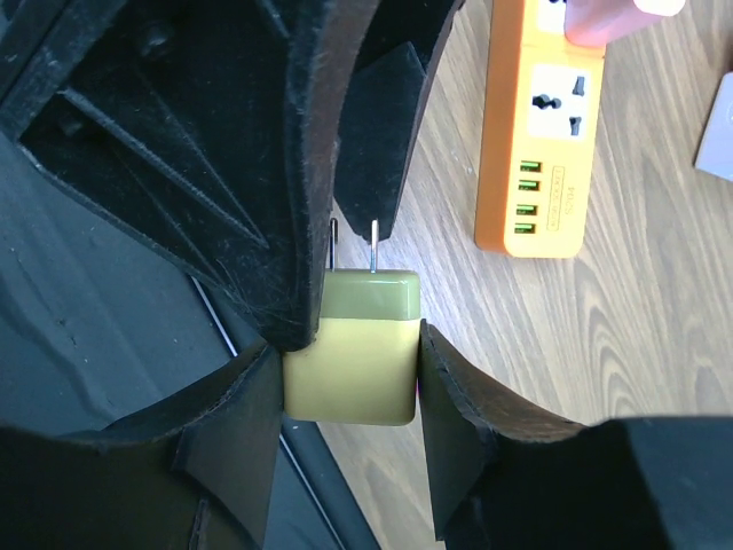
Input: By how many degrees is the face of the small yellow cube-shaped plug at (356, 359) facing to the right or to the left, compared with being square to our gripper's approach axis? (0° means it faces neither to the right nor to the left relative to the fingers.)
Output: left by 8 degrees
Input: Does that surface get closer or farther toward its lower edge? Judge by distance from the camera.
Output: farther
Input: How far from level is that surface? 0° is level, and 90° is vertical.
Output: 21 degrees
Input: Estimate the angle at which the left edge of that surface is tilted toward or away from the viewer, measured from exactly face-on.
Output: away by 8 degrees
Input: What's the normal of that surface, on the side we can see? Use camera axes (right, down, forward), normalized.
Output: (-0.11, 0.11, -0.99)
